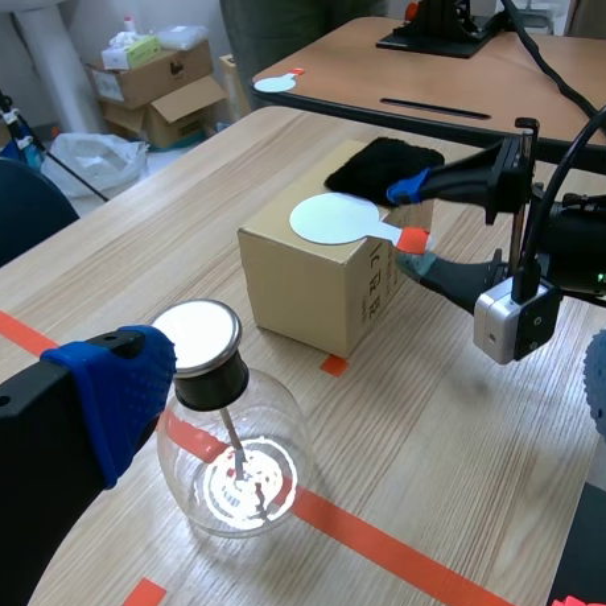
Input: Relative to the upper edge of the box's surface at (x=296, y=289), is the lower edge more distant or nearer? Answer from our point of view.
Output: more distant
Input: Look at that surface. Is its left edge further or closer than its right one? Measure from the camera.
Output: further
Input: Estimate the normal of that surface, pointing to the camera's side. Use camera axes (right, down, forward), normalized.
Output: x=-0.54, y=0.57, z=-0.62
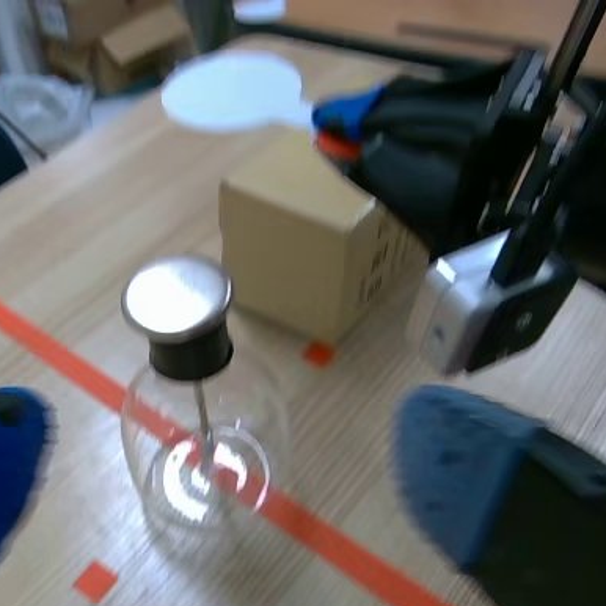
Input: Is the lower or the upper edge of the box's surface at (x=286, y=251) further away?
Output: the lower edge
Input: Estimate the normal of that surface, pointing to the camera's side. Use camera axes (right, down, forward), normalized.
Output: x=-0.59, y=0.50, z=-0.64
